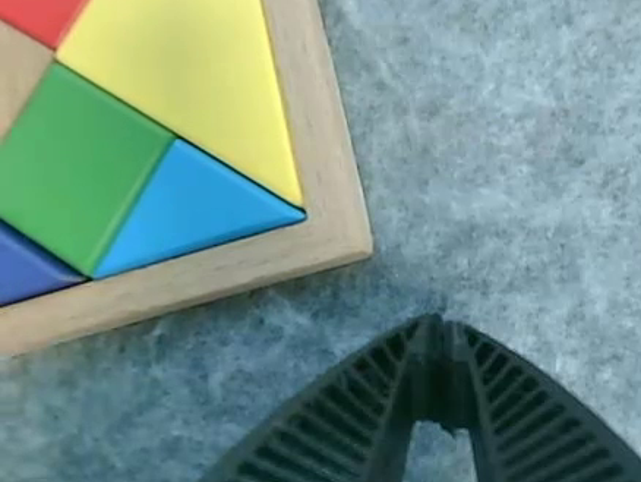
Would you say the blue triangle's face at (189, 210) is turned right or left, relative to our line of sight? Left
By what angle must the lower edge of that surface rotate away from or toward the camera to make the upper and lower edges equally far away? Turn it 7 degrees away from the camera
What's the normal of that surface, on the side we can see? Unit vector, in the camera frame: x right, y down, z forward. x=-0.36, y=-0.07, z=-0.93
